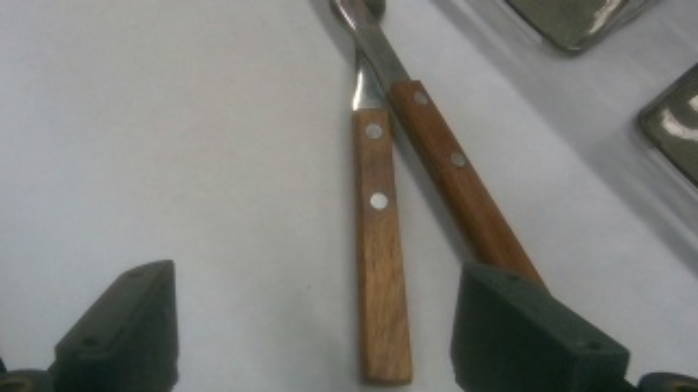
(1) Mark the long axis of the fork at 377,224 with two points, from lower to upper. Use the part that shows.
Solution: 388,384 and 365,58
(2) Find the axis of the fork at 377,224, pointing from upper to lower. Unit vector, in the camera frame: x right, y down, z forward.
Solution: x=0.06, y=0.92, z=-0.39
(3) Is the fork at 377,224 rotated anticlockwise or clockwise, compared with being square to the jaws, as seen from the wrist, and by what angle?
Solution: 1 deg anticlockwise
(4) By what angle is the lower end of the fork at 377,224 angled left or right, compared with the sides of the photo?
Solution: 4 deg right
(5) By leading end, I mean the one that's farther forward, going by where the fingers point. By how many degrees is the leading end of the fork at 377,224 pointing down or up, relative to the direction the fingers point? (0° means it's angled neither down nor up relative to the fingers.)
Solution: 57 deg up
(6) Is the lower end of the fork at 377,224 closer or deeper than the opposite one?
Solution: closer
